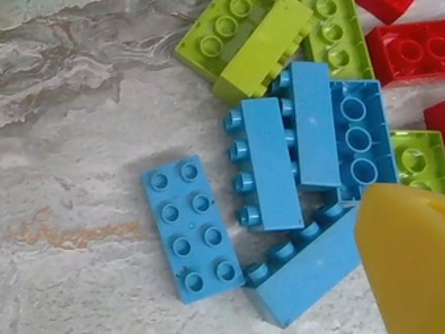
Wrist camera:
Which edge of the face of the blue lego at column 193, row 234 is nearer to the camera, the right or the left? The left edge
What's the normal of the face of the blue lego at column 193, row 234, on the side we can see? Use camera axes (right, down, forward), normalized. x=0.19, y=-0.17, z=-0.97
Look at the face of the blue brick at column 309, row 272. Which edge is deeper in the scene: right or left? The right edge
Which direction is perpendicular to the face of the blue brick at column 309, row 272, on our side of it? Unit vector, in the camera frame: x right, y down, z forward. x=0.20, y=-0.16, z=-0.97
